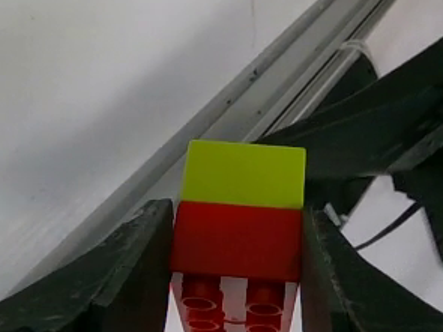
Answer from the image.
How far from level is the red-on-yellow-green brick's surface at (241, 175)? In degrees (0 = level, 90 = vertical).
52 deg

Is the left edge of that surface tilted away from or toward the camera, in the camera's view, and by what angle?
0 deg

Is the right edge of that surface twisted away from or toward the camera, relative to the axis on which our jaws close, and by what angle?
Away by 1 deg

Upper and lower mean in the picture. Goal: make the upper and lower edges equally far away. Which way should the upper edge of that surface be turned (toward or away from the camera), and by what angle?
Turn it toward the camera by 29 deg

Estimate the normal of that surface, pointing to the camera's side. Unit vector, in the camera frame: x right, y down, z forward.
[-0.03, -0.50, -0.86]

